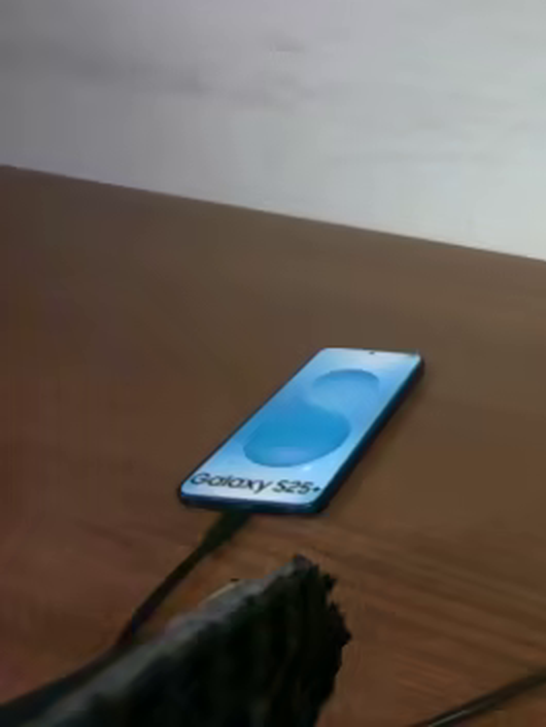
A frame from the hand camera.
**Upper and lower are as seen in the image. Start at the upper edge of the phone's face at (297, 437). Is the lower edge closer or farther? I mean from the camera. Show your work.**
Normal (right, down, forward): x=-0.20, y=-0.86, z=-0.48
Result: Closer

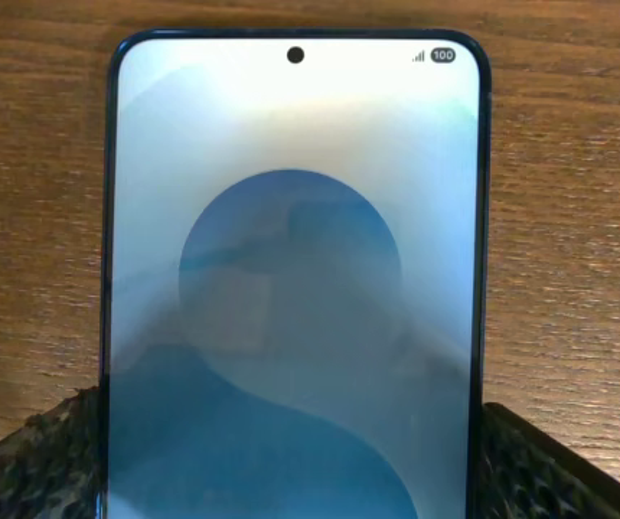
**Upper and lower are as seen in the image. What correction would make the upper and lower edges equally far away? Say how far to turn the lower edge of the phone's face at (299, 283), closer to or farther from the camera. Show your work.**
Normal (right, down, forward): x=-0.02, y=0.05, z=-1.00
Result: Turn it closer to the camera by 6 degrees

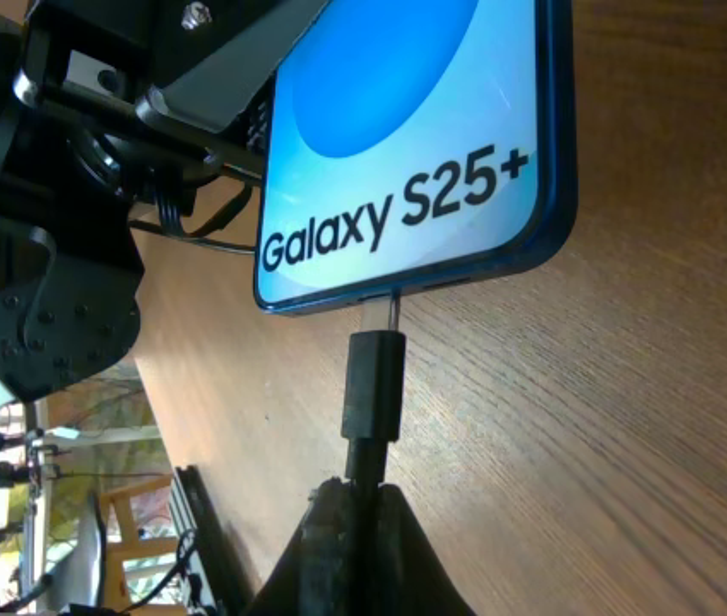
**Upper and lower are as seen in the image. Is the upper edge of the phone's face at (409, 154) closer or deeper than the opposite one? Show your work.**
Normal (right, down, forward): x=-0.74, y=-0.16, z=-0.66
Result: Deeper

